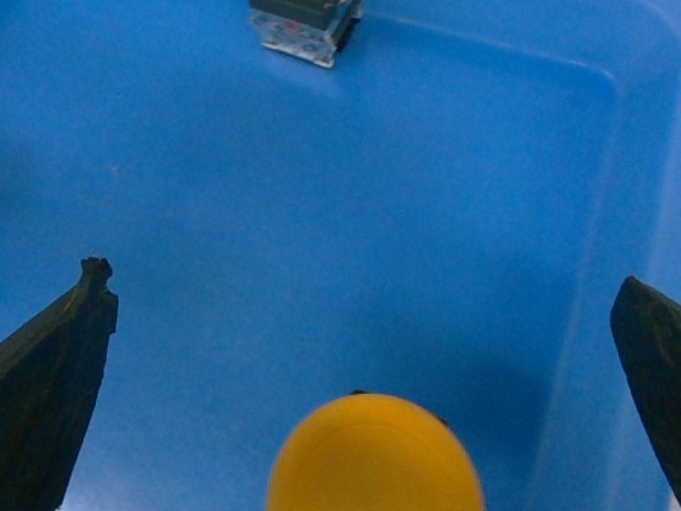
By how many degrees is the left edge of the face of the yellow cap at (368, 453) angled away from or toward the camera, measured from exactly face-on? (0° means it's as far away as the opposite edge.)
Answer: away by 3 degrees
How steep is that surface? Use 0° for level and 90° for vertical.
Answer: 6 degrees
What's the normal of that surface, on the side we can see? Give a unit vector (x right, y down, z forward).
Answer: x=-0.09, y=-0.23, z=-0.97
